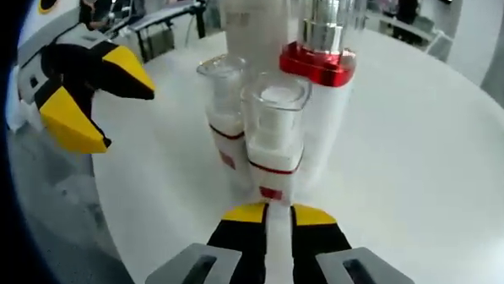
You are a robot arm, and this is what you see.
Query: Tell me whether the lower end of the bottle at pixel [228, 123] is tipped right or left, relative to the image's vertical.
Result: right
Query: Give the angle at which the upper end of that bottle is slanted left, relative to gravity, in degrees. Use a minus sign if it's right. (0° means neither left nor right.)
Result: -3
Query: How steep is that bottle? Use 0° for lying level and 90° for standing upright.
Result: 82 degrees
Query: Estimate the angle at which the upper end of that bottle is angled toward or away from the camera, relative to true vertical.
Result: 8 degrees away
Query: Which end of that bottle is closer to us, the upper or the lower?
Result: upper
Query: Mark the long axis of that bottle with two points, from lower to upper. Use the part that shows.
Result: [242, 191] and [219, 55]
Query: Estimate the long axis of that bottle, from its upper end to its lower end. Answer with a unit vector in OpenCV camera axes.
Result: [0.08, 0.76, 0.65]
